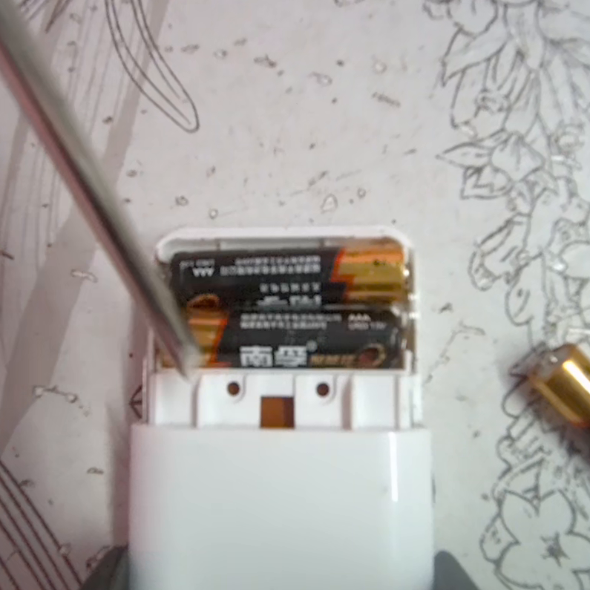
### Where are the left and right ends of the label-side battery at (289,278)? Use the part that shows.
(169,284) and (409,272)

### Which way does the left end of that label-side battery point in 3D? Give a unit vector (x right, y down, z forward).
x=-1.00, y=0.04, z=0.08

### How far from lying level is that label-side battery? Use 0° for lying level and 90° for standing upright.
2°

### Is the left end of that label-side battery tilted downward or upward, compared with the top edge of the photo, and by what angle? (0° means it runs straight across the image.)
3° downward

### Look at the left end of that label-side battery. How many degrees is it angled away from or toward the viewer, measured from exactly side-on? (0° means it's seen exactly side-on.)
5° away from the viewer

